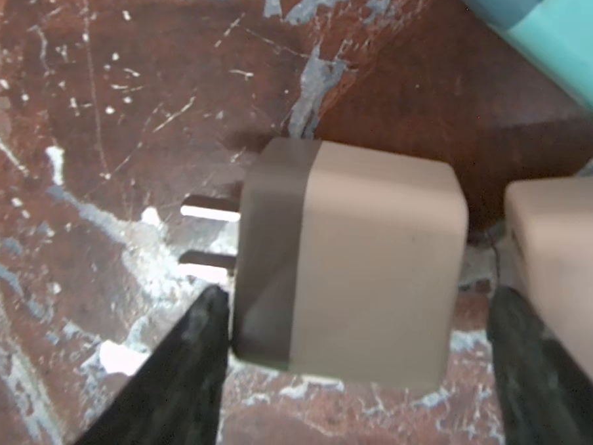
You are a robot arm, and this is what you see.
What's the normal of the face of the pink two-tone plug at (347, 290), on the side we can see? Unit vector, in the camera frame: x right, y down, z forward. x=-0.16, y=0.42, z=-0.89
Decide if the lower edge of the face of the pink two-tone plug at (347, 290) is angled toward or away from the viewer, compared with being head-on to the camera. Away
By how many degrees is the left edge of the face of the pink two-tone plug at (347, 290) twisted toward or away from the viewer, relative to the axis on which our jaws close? 3 degrees away
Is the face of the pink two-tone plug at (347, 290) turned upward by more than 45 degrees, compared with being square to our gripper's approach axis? No
